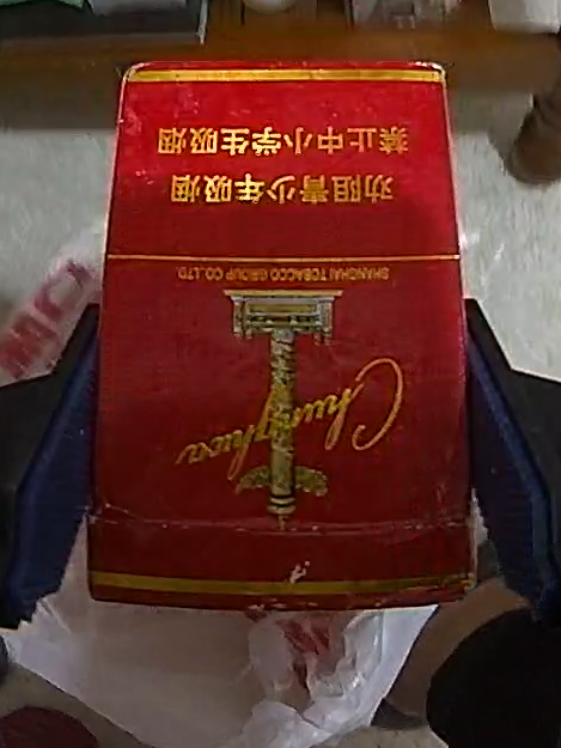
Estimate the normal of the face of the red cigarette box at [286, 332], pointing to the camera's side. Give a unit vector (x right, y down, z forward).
(-0.02, -0.14, -0.99)

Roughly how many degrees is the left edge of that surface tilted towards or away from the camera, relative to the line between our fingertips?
1° away from the camera

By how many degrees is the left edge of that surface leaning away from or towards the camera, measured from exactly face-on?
1° away from the camera

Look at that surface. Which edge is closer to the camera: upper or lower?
the lower edge

